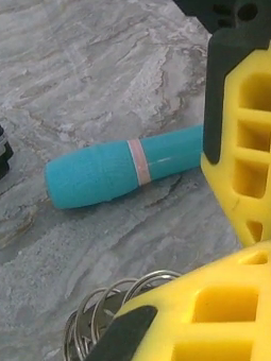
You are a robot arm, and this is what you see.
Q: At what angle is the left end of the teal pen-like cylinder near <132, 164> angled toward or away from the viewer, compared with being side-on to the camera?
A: 7° toward.
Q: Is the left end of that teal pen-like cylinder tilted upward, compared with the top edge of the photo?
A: No.
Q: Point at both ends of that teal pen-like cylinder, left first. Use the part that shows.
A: <47, 192> and <206, 140>
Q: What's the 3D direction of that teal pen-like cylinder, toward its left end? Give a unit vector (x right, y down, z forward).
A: (-0.94, 0.31, -0.12)
